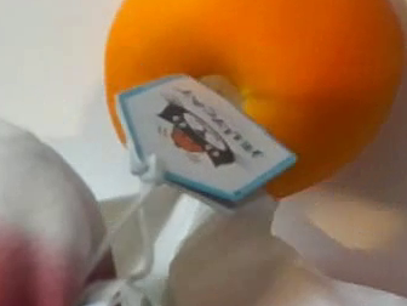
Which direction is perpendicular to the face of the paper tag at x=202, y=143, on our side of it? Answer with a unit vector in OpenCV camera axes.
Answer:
[0.41, -0.78, -0.47]
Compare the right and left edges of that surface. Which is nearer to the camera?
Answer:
the left edge
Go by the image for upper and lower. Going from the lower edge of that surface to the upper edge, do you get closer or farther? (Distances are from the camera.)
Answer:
farther
